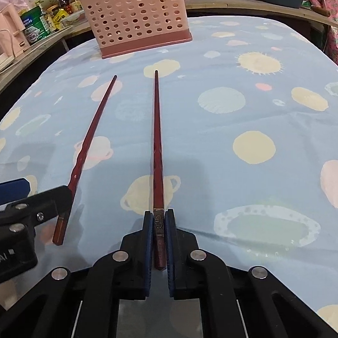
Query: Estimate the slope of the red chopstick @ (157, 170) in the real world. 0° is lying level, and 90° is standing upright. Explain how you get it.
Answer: Ends: lower (160, 269); upper (155, 70)
Axis, upper to lower (right, down, forward): x=0.05, y=0.79, z=-0.61
Up: x=-0.18, y=-0.57, z=-0.80
Result: 2 deg
